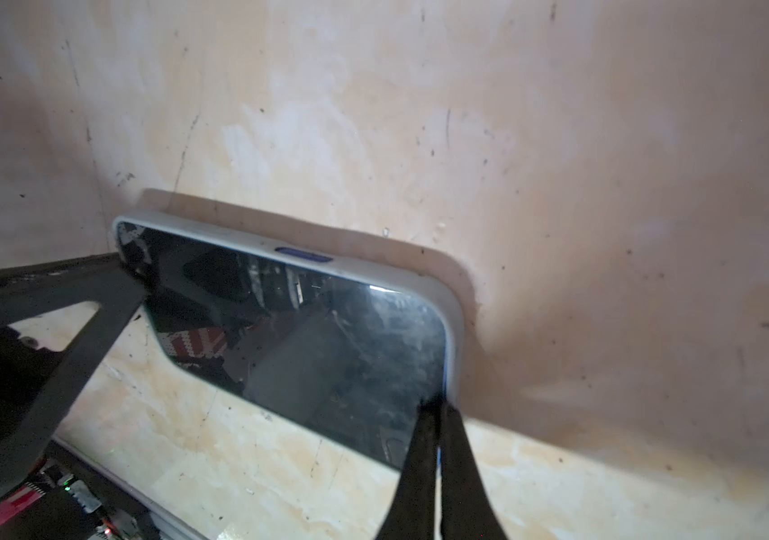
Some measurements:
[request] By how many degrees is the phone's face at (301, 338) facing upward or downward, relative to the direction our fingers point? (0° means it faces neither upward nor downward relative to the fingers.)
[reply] 2 deg up.
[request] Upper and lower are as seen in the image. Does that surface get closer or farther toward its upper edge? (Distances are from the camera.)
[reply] Closer.
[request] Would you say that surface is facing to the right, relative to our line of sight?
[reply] No.
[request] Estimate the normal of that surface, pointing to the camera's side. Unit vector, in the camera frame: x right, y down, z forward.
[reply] (-0.51, 0.41, -0.76)
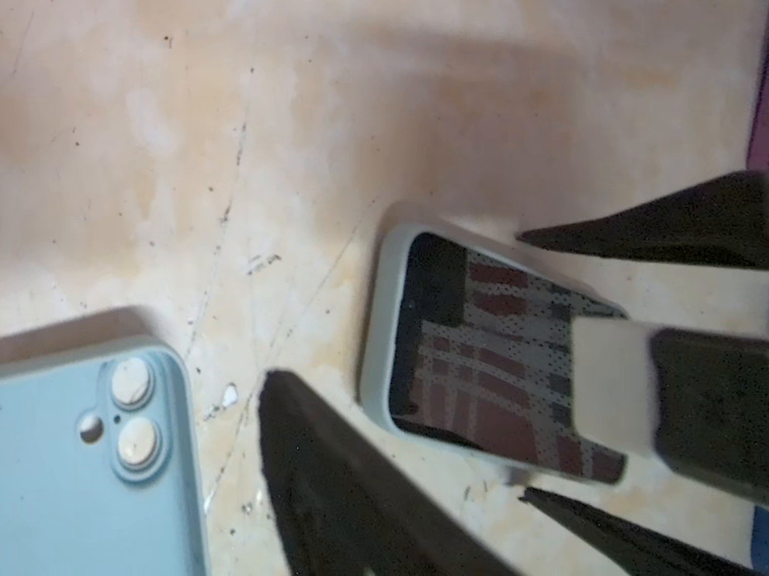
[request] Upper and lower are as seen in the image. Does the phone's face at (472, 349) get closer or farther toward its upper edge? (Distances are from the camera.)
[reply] Closer.
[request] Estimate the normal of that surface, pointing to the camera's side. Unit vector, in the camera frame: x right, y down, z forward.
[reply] (0.79, 0.15, -0.59)
